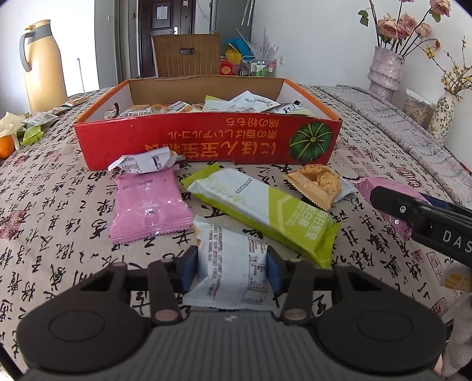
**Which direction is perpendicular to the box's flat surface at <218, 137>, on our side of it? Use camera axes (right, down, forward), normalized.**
x=0.13, y=0.70, z=-0.70

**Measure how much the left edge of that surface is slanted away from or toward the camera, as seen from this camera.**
Toward by 4 degrees.

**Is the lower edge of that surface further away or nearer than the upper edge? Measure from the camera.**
Further away.

